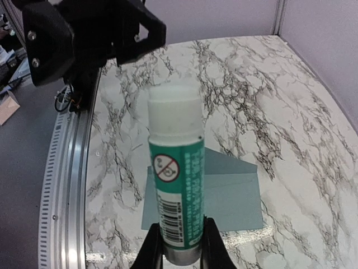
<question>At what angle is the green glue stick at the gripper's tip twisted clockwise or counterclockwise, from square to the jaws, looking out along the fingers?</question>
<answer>Counterclockwise by 2 deg.</answer>
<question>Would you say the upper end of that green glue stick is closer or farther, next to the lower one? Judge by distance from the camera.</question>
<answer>Closer.</answer>
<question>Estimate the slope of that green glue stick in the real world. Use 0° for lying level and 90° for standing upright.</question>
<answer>51 deg.</answer>
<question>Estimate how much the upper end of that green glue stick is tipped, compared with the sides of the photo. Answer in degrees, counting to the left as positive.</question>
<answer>3</answer>
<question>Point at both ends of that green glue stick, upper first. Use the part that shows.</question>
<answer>(173, 84) and (183, 265)</answer>
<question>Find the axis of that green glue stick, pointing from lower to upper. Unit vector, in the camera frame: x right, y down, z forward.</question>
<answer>x=-0.05, y=-0.96, z=-0.29</answer>
